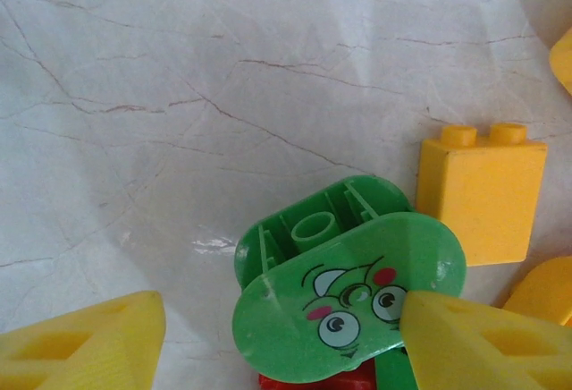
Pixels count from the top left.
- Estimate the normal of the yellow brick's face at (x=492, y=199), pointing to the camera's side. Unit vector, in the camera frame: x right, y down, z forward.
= x=0.12, y=0.34, z=-0.93
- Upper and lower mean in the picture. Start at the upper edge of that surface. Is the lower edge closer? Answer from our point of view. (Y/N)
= N
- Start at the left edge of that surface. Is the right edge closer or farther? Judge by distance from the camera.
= farther
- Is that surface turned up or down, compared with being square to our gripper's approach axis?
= up
